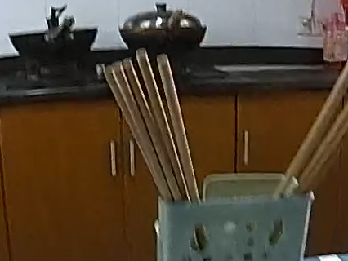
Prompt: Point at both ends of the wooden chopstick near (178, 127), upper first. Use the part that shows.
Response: (161, 54) and (194, 201)

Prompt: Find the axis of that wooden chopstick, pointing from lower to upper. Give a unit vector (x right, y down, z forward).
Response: x=-0.18, y=-0.79, z=-0.59

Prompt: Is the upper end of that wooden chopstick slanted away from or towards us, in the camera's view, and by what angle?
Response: towards us by 37°

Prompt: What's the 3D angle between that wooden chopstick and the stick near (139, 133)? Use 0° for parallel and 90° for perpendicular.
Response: 9°

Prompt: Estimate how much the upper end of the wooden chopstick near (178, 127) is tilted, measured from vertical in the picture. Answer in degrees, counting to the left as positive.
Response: 12

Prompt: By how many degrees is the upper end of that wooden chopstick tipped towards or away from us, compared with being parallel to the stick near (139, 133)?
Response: towards us by 5°

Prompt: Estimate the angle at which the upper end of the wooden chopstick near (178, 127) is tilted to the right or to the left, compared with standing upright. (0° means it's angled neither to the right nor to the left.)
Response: to the left by 11°

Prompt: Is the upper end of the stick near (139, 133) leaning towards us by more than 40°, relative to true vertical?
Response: no

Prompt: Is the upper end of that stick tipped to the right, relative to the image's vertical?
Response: no

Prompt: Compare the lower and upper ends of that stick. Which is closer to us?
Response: the upper end

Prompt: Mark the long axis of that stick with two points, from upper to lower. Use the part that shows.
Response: (109, 65) and (168, 202)

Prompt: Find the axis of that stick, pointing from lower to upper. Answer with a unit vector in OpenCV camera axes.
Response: x=-0.31, y=-0.81, z=-0.51

